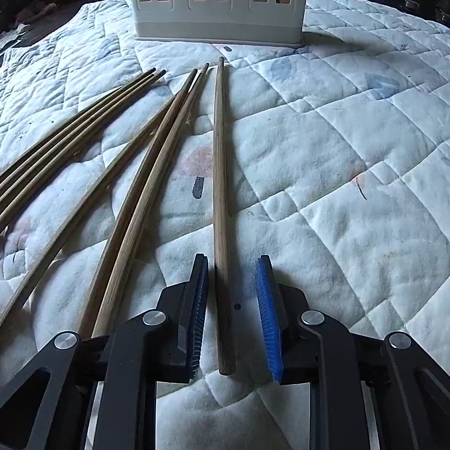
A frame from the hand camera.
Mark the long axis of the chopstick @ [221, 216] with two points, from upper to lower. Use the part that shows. [218, 56] and [225, 375]
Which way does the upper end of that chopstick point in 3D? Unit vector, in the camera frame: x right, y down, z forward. [-0.03, -0.86, 0.52]
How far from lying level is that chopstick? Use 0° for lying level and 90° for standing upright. 1°
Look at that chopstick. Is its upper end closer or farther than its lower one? farther
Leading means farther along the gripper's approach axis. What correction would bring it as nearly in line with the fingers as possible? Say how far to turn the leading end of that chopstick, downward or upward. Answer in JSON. {"turn": "down", "degrees": 38}
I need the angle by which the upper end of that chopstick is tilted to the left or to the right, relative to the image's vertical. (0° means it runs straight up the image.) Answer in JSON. {"direction": "left", "degrees": 1}
